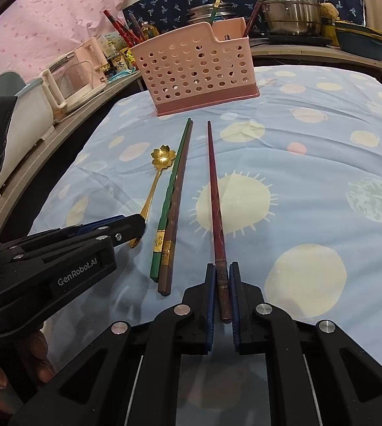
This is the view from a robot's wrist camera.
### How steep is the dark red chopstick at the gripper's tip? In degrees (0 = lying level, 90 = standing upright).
1°

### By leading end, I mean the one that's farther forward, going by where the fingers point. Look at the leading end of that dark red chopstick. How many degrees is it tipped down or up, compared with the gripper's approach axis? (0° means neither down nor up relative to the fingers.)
up by 37°

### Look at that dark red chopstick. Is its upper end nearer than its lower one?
no

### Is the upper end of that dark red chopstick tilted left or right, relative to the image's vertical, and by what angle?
left by 5°

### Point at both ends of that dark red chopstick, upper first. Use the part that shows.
(x=208, y=121) and (x=226, y=323)

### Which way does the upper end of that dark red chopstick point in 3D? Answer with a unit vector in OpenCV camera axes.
x=0.01, y=-0.76, z=0.65

